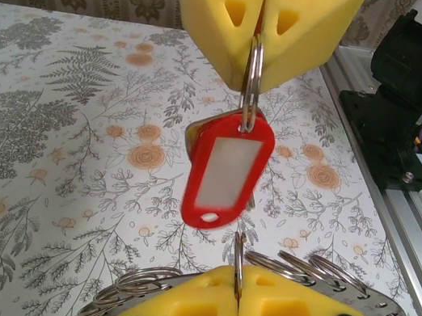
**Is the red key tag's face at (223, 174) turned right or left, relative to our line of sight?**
Right.

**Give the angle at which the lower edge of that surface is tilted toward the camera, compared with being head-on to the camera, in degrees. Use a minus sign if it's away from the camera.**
-43

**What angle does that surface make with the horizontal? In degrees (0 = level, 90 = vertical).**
85 degrees.

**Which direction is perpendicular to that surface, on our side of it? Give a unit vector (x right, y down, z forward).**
[0.14, 0.63, -0.76]

